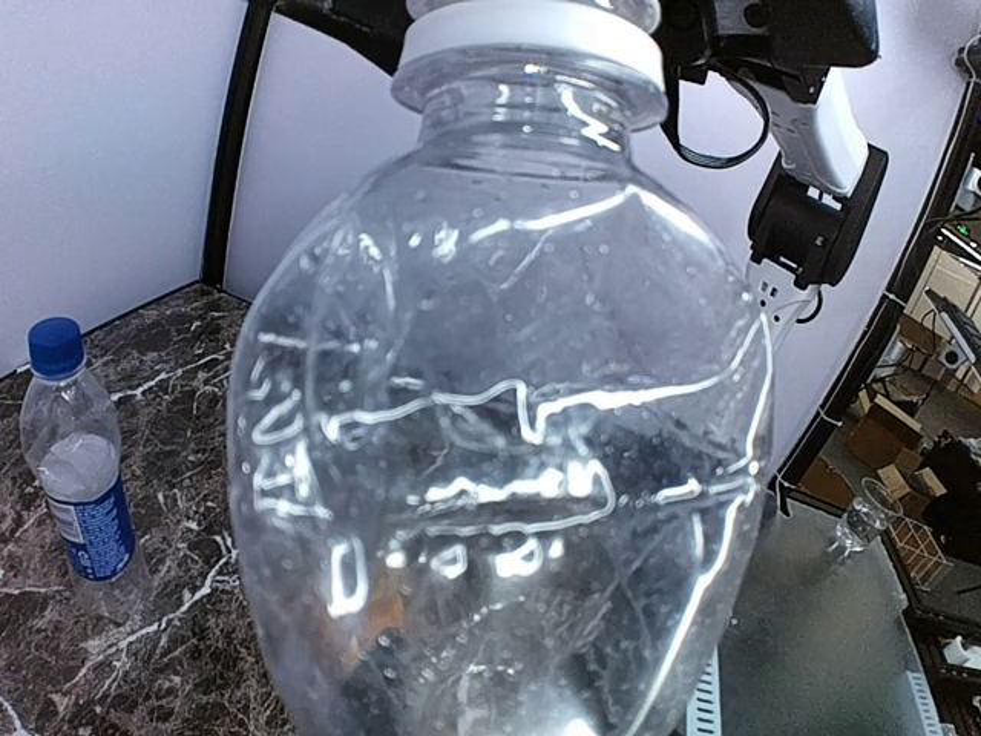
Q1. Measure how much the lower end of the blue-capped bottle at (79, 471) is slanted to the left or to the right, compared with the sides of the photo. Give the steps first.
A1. Ends: lower (126, 619); upper (51, 318)
Result: 14 degrees right.

